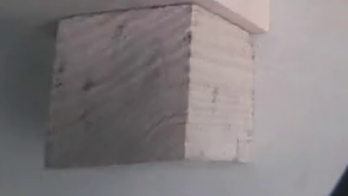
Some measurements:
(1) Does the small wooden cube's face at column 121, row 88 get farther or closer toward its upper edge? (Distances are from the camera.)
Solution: farther
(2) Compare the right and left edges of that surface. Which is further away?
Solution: left
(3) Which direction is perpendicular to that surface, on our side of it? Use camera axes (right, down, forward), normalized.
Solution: [-0.48, -0.14, -0.86]
